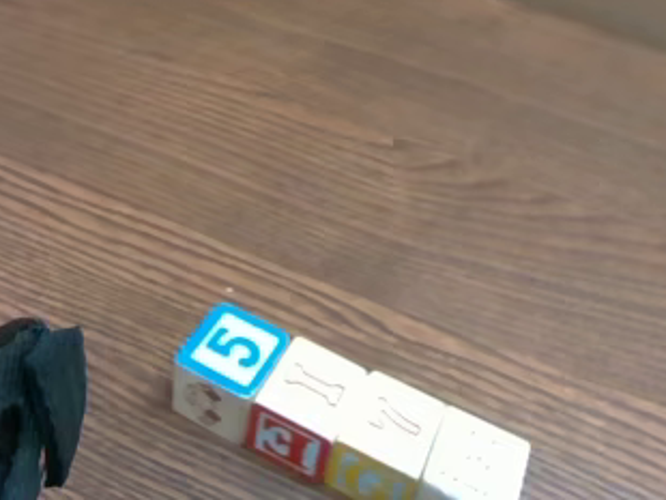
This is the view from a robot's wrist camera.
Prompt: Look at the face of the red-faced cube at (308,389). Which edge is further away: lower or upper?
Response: the upper edge

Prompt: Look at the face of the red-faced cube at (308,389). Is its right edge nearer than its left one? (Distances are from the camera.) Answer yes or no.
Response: no

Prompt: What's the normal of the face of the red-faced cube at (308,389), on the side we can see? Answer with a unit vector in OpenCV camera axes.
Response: (0.16, -0.66, -0.73)

